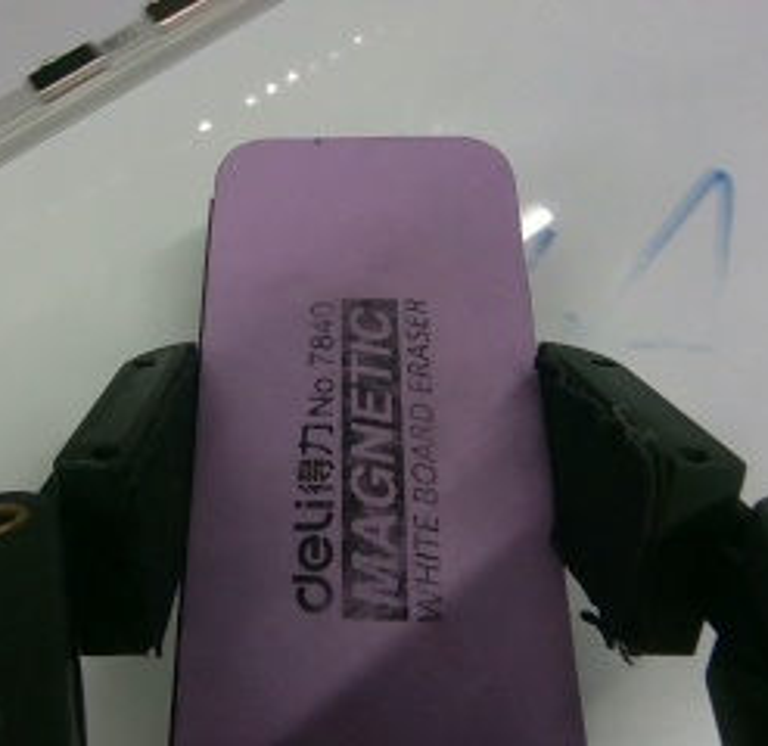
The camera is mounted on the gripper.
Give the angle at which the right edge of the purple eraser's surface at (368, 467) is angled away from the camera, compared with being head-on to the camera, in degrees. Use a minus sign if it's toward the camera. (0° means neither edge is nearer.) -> 4
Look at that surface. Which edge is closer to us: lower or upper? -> Lower.
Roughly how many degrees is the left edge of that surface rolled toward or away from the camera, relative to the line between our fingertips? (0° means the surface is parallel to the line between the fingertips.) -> 1° away.
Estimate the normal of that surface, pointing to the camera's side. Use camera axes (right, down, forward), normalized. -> x=0.09, y=-0.38, z=-0.92
